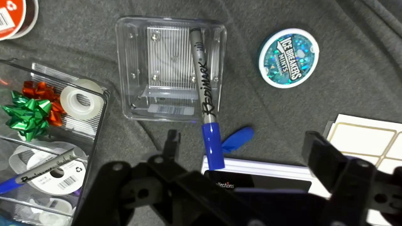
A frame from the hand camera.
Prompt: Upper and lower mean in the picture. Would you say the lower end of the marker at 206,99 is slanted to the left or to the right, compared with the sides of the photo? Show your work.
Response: Ends: lower 217,169; upper 195,27
Result: to the right

